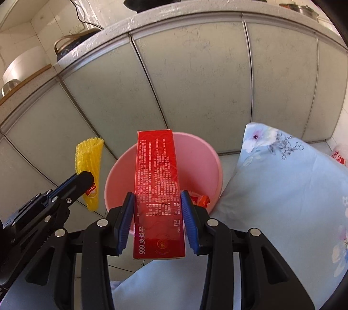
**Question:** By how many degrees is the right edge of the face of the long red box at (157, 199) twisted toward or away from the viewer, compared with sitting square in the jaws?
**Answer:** 3 degrees toward.

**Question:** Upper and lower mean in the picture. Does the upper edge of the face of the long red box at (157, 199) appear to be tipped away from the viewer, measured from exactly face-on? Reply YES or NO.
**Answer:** YES

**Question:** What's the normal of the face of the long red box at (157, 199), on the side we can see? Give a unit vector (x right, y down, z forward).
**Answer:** [0.04, -0.60, -0.80]

